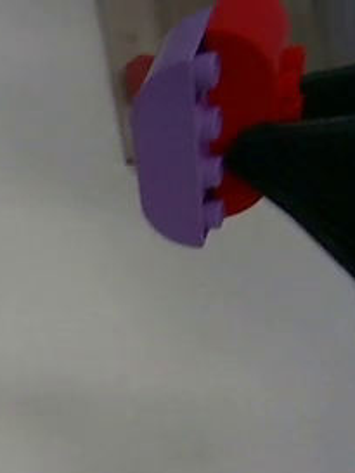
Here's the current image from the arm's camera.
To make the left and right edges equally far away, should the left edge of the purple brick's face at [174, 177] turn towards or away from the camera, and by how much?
turn it towards the camera by 4 deg

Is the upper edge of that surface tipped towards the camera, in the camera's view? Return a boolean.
true

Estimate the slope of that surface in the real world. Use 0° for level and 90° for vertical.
78 deg

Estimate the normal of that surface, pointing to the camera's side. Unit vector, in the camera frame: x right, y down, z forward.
(-0.06, 0.64, -0.76)

